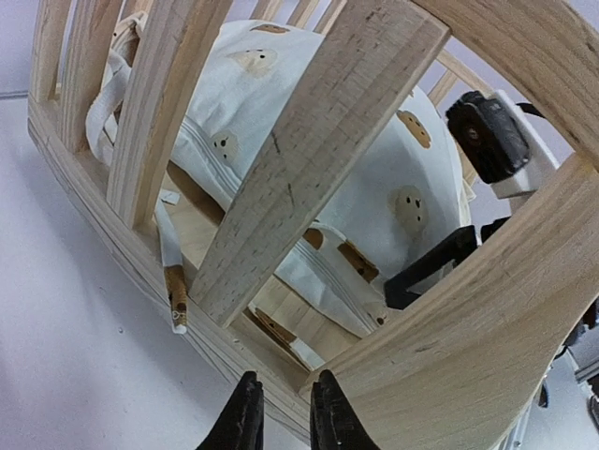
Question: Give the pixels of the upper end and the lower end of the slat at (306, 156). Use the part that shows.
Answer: (413, 2) and (203, 313)

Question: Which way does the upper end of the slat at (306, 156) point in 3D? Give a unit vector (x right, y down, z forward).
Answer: x=0.49, y=-0.64, z=-0.59

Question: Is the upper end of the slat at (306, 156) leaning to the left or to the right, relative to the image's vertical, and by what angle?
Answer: 34 degrees right

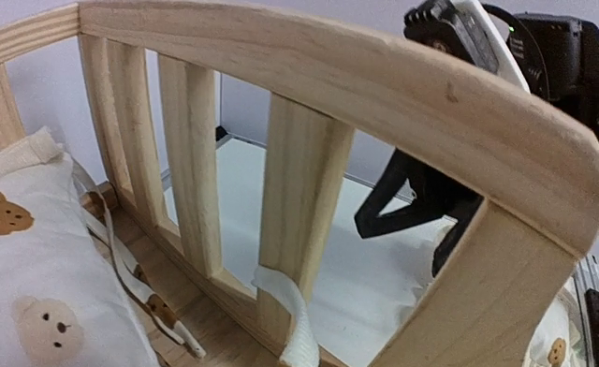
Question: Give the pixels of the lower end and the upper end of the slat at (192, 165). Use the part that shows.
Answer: (206, 278) and (186, 52)

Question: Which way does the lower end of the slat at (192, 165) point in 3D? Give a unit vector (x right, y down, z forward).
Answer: x=-0.14, y=0.77, z=0.62

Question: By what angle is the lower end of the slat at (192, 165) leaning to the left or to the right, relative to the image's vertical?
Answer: 5 degrees right

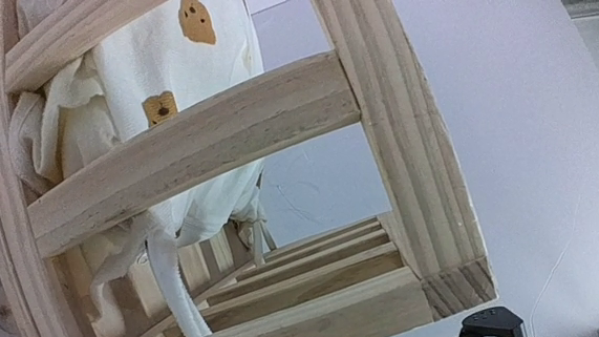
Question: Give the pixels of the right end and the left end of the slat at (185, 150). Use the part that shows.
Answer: (348, 82) and (33, 239)

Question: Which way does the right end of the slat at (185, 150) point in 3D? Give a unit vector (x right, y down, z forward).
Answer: x=0.93, y=-0.36, z=-0.09

